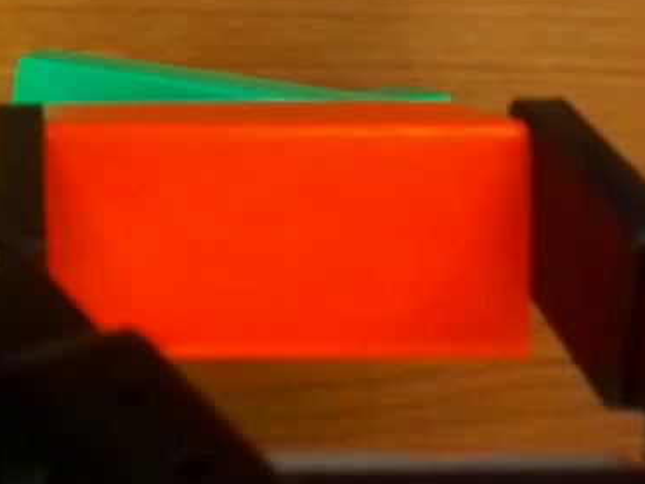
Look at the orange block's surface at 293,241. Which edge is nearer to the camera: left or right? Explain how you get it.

Normal (right, down, forward): (0.21, 0.25, -0.94)
Result: the left edge

